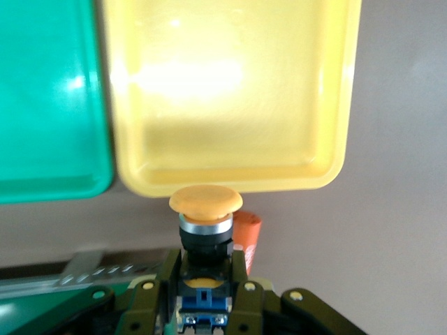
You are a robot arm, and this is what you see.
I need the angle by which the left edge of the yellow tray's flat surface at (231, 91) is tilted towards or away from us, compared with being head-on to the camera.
towards by 11°
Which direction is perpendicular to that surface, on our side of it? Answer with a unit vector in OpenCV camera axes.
x=0.17, y=0.23, z=-0.96
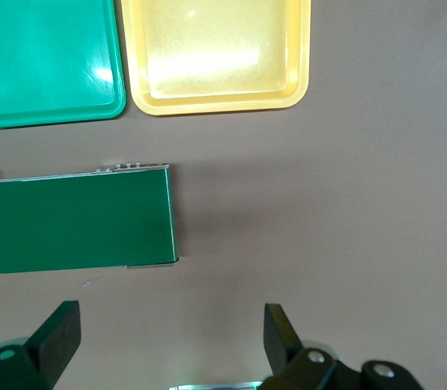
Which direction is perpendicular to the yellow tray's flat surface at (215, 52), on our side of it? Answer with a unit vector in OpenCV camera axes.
x=0.07, y=0.27, z=-0.96
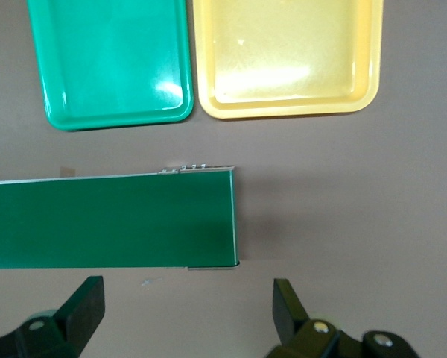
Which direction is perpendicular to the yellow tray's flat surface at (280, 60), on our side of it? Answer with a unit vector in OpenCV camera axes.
x=-0.07, y=0.18, z=-0.98
